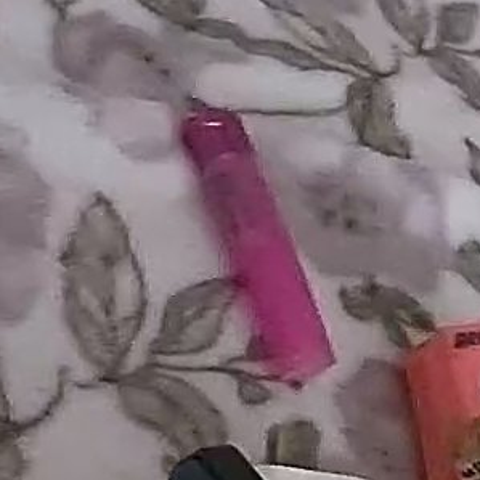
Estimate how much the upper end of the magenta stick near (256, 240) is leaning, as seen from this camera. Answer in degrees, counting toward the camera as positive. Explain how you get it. Ends: upper (201, 101); lower (304, 382)
Axis, lower to upper (right, down, forward): (-0.35, -0.91, 0.24)
Result: -14
